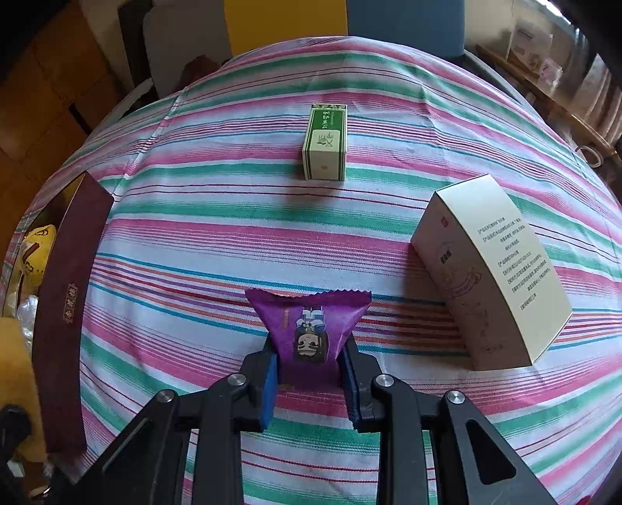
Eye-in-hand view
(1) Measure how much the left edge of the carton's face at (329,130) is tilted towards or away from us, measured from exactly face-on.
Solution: 3 degrees away from us
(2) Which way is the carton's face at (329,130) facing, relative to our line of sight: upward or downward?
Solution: upward
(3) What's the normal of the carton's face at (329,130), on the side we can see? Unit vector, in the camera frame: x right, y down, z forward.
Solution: [-0.09, -0.42, -0.90]
